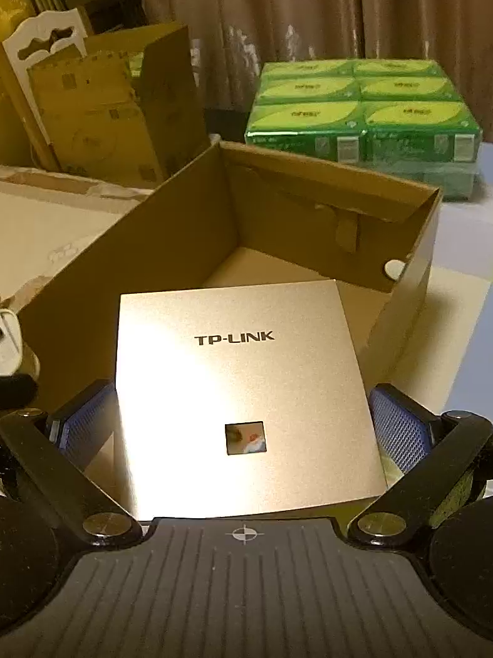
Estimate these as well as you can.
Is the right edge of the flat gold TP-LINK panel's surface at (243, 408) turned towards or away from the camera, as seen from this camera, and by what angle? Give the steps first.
Normal (right, down, forward): (0.02, -0.56, -0.83)
Result: Away from the camera by 1 deg.
